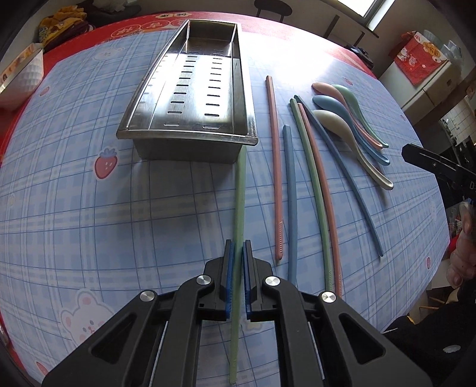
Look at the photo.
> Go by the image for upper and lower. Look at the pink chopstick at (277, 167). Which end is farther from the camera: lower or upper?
upper
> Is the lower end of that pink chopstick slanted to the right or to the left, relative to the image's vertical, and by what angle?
right by 3°
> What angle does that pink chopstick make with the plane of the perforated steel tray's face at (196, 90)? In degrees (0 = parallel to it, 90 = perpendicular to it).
1°
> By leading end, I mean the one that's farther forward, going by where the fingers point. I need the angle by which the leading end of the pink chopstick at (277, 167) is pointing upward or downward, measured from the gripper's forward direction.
up by 55°
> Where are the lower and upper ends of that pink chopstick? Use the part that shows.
(278, 260) and (268, 75)
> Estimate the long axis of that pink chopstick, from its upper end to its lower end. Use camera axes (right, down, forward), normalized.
x=-0.05, y=0.93, z=-0.36
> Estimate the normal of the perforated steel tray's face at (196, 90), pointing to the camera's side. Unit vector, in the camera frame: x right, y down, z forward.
x=0.20, y=-0.35, z=-0.91
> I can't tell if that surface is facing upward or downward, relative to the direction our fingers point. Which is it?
up
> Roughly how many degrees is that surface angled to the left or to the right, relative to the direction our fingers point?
right by 13°
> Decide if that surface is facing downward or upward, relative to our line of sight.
up
